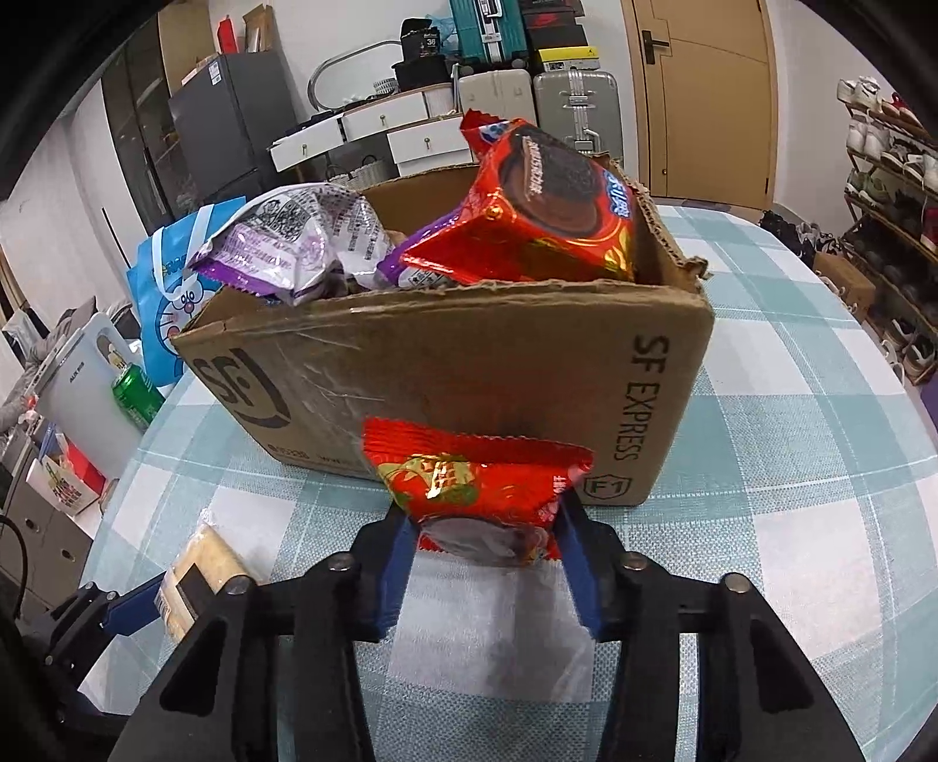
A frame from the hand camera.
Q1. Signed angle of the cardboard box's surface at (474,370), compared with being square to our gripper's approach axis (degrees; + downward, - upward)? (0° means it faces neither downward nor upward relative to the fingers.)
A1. 36

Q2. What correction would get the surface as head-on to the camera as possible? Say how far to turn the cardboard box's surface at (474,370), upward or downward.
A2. Turn it 46 degrees upward.

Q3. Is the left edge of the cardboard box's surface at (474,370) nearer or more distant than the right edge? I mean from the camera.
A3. More distant.

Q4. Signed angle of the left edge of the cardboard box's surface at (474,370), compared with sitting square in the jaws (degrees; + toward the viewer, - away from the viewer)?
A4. -10

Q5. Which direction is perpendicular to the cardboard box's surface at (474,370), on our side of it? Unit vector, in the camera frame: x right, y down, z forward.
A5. [-0.21, 0.72, -0.66]

